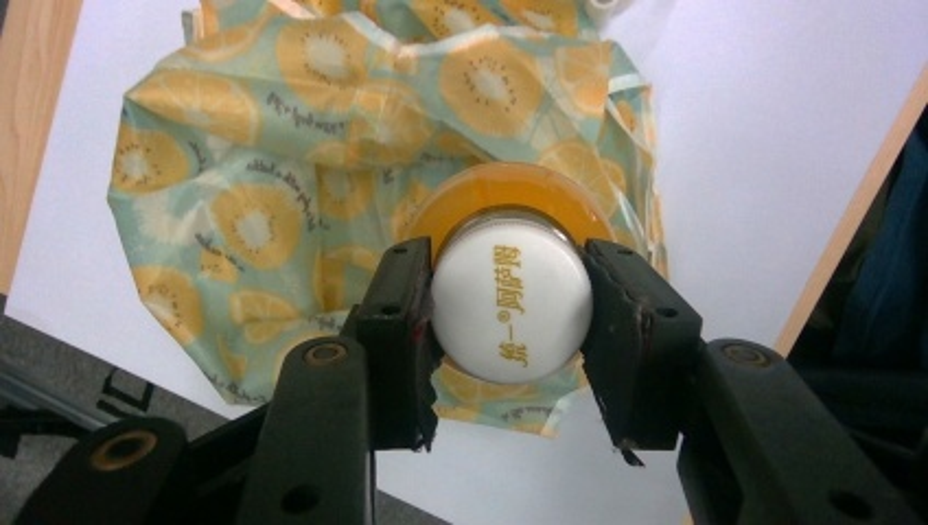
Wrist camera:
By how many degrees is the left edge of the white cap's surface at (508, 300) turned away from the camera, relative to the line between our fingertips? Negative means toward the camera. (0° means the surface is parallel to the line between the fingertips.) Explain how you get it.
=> Normal (right, down, forward): (-0.08, 0.20, -0.98)
Line between the fingertips: (1.00, 0.00, 0.00)
Result: 5
